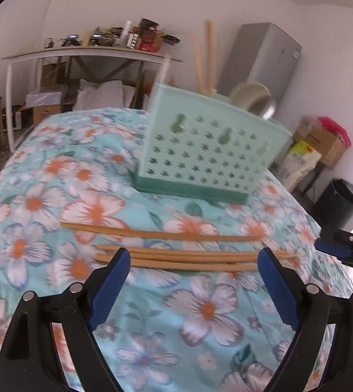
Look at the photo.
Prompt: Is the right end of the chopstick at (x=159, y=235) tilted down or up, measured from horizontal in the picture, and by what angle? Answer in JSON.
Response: {"direction": "down", "degrees": 4}

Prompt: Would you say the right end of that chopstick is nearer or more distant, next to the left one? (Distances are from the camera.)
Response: more distant

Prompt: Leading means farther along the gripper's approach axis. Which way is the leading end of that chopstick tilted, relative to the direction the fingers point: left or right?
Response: right

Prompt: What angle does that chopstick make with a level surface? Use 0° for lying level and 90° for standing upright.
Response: 2°

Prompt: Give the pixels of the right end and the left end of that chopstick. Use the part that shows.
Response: (x=259, y=239) and (x=60, y=224)

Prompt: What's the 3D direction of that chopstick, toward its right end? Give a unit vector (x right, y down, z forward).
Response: [0.94, 0.13, 0.30]

